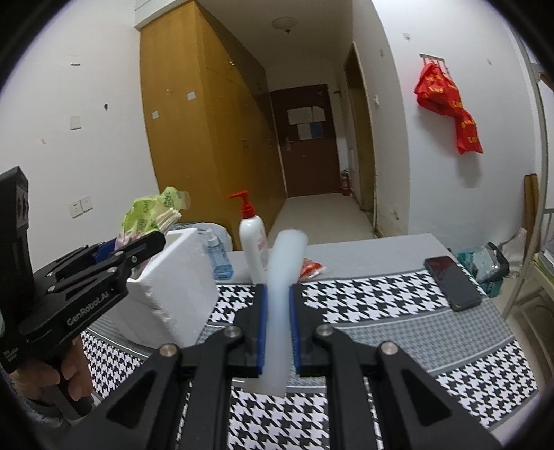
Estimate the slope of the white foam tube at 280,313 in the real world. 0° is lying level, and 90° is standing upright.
29°
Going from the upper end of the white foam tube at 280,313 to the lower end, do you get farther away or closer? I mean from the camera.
closer
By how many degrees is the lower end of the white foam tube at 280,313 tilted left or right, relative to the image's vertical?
4° left
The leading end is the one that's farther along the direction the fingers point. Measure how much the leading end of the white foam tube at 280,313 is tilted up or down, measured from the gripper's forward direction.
39° up
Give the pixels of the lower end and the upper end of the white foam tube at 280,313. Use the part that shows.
273,396 and 285,228
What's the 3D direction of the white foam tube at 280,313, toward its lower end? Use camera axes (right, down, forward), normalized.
(-0.07, 0.78, -0.62)
